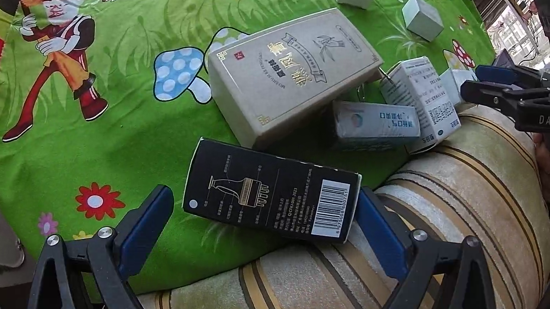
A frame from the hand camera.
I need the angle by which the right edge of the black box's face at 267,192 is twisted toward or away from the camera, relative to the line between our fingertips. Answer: away by 1 degree
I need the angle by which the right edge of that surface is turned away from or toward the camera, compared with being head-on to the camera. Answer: away by 3 degrees
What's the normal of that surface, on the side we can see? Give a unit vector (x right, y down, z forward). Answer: x=0.08, y=-0.09, z=-0.99
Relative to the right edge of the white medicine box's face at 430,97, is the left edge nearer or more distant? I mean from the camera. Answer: nearer
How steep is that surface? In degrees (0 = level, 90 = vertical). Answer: 2 degrees
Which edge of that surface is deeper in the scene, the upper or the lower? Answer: upper
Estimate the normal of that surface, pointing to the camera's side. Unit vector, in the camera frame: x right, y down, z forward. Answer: x=0.09, y=-0.20, z=-0.98
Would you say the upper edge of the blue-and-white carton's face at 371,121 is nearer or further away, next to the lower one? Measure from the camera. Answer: further away
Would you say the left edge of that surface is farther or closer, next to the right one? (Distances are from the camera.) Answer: closer
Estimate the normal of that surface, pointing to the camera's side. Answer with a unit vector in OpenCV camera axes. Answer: x=0.14, y=-0.17, z=-0.98
